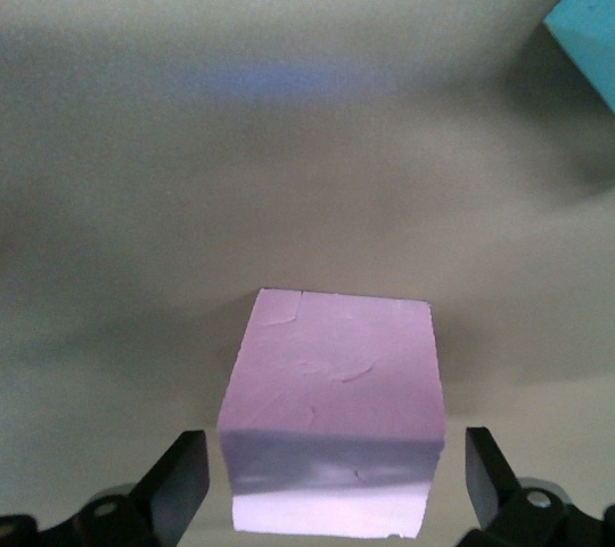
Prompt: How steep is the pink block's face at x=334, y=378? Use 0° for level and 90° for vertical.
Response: 89°.

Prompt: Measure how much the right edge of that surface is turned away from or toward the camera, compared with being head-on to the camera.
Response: Away from the camera by 4°.

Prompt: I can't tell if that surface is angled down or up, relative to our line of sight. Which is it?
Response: Up.

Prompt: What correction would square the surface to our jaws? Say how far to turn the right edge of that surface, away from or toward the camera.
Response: Turn it toward the camera by 6°.

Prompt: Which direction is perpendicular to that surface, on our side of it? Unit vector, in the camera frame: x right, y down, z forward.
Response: [0.02, -0.83, -0.56]

